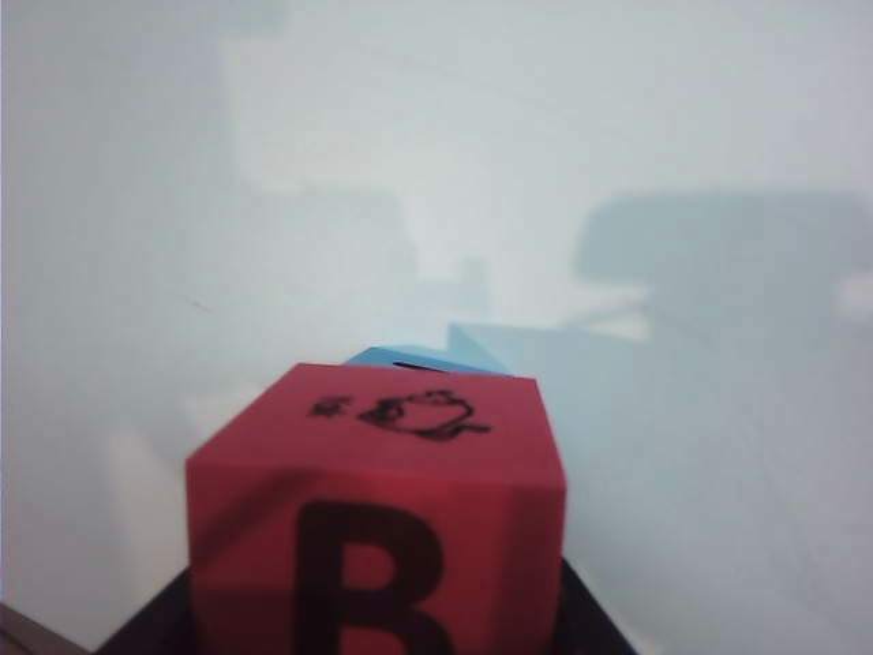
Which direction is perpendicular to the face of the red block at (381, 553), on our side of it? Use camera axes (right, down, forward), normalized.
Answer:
x=-0.05, y=0.16, z=-0.99
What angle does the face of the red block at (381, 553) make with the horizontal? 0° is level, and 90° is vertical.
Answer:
6 deg
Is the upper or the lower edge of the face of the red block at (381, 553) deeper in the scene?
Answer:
the lower edge
